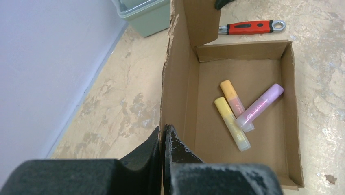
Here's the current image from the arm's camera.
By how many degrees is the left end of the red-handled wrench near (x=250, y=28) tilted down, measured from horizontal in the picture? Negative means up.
4
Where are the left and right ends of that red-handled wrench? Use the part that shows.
(x=218, y=30) and (x=285, y=25)
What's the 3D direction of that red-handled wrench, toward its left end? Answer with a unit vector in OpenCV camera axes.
(-0.94, -0.04, 0.33)
